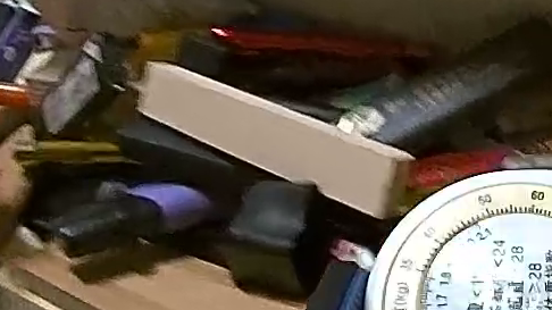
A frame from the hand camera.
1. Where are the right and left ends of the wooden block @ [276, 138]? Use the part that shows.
[411, 192] and [143, 81]
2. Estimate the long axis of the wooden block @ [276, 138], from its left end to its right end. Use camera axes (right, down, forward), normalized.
x=0.77, y=0.32, z=-0.55
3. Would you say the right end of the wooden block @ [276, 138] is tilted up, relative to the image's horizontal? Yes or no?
No
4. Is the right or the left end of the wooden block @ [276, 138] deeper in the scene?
Left
